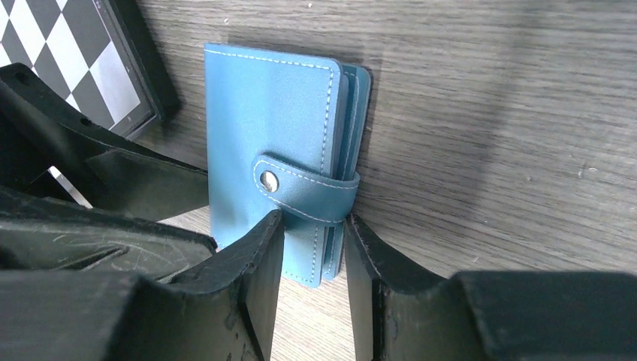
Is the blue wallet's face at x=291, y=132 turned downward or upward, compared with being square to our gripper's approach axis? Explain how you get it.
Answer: Normal (right, down, forward): [-0.51, 0.32, -0.80]
Fingers: [0.01, -0.77, 0.64]
Result: Up.
